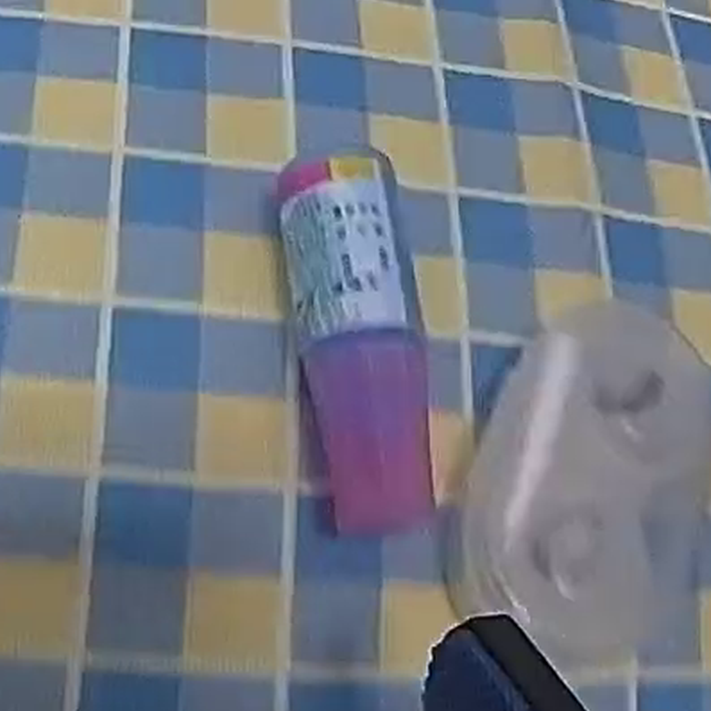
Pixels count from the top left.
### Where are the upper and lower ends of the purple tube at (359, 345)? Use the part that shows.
(334, 154) and (375, 536)

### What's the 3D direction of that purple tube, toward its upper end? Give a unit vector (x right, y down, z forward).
[-0.11, -0.97, 0.21]

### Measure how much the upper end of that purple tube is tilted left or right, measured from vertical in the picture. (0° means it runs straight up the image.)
Left by 6°

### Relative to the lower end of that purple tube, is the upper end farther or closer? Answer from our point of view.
Farther

